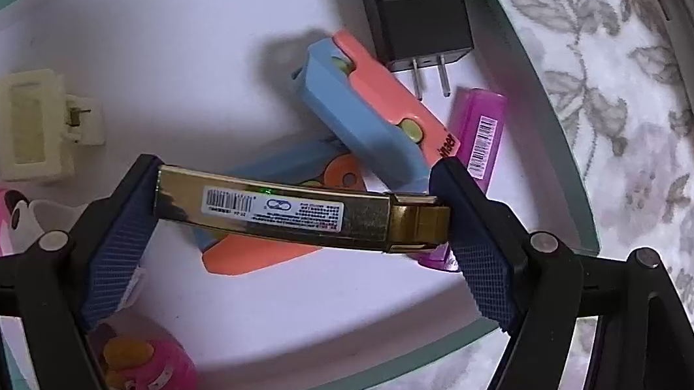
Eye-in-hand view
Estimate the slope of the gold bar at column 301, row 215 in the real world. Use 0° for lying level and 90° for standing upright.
2 deg

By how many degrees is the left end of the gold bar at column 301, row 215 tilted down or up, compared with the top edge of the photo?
8 deg up

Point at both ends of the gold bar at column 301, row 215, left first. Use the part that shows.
column 155, row 188 and column 448, row 227

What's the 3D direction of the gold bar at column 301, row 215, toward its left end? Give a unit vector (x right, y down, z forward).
x=-0.99, y=-0.12, z=-0.04

